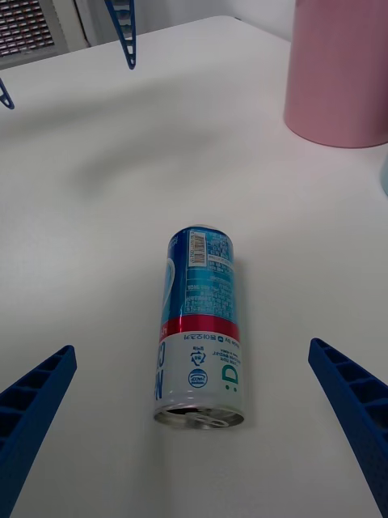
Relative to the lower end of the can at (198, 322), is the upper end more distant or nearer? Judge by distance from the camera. More distant.
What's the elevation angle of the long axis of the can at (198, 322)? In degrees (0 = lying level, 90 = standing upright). 1°.
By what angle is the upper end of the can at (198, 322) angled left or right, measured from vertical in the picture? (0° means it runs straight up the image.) Right by 3°.
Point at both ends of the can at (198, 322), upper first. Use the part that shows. (202, 226) and (193, 428)
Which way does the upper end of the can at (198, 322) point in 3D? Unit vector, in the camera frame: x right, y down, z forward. x=0.05, y=-0.78, z=0.62
